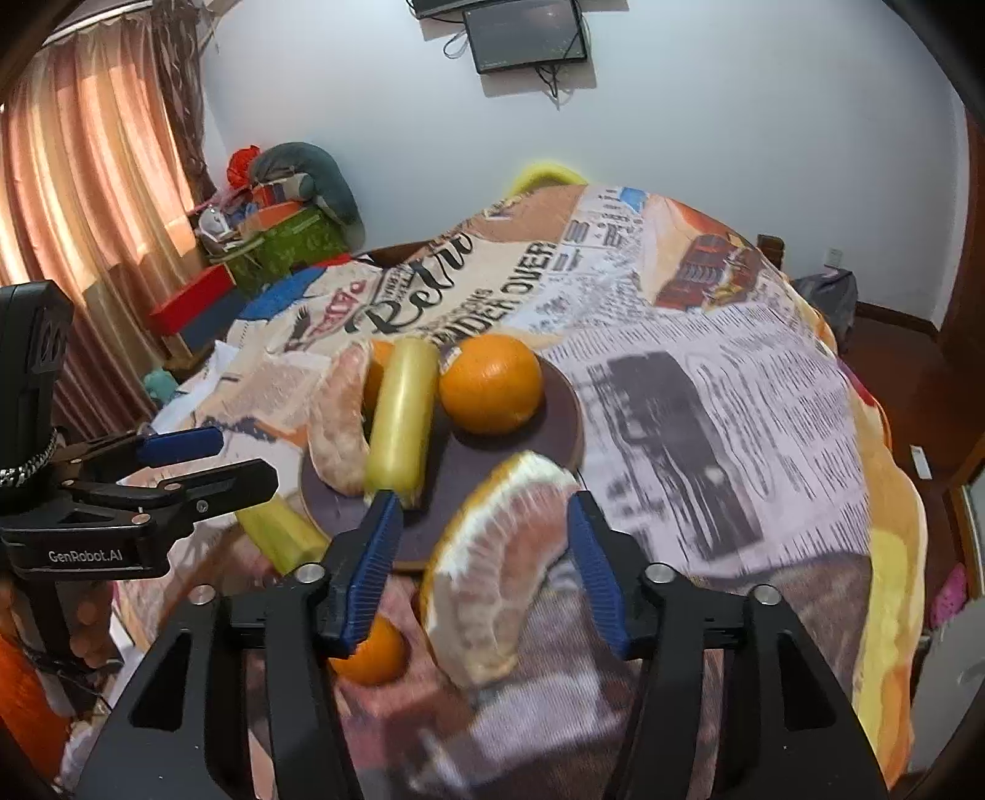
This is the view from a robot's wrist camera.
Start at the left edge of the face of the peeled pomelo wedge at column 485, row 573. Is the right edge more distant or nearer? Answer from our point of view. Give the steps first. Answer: Normal (right, down, forward): [0.37, -0.33, -0.87]
Result: more distant
